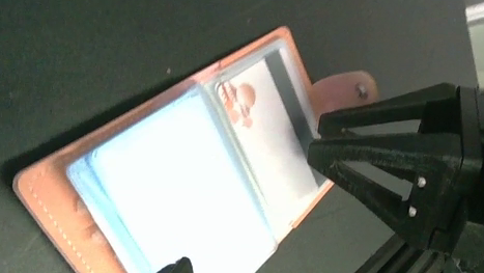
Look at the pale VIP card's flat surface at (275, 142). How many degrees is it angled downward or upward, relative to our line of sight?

3 deg up.

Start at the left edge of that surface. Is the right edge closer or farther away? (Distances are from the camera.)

Farther away.

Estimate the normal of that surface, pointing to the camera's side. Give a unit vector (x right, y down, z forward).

[0.67, -0.04, -0.74]

